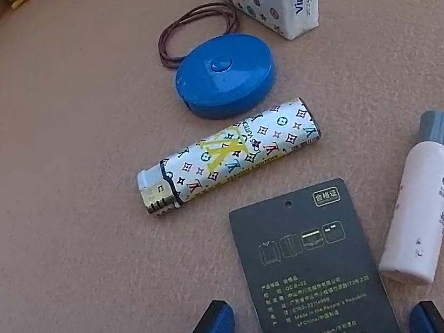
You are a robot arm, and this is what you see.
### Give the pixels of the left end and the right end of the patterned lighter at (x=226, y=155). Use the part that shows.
(x=142, y=199) and (x=313, y=115)

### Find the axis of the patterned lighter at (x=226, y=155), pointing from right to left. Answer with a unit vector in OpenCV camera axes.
(-0.90, 0.43, 0.10)

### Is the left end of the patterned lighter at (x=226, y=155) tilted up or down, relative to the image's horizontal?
Down.

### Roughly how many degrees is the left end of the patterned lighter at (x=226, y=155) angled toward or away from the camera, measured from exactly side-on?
5° away.

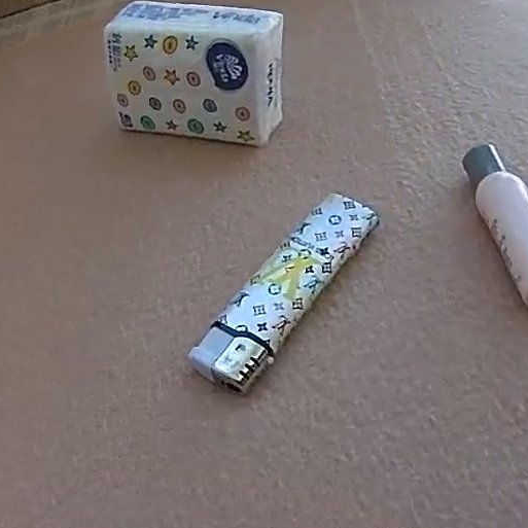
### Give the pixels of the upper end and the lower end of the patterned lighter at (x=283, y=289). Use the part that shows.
(x=361, y=200) and (x=210, y=382)

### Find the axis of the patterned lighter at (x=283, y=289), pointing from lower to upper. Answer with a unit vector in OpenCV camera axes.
(0.60, -0.66, 0.45)

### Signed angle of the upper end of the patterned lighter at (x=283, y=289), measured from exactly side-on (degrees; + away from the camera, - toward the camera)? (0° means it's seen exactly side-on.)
27

